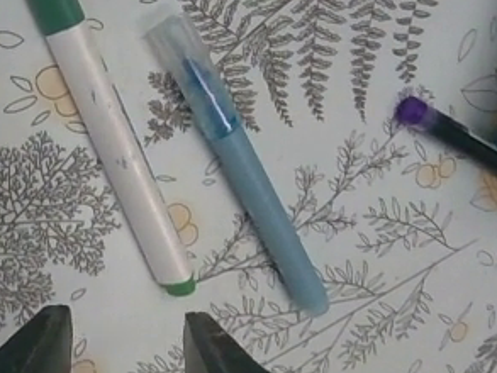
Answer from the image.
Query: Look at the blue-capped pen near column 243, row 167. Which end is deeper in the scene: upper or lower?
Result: the lower end
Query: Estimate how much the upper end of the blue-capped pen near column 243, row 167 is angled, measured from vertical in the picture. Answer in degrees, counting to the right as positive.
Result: -28
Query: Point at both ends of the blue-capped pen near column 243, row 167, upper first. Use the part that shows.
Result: column 166, row 20 and column 319, row 314
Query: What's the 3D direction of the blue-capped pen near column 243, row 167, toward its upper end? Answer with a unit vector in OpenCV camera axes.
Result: (-0.41, -0.79, -0.45)
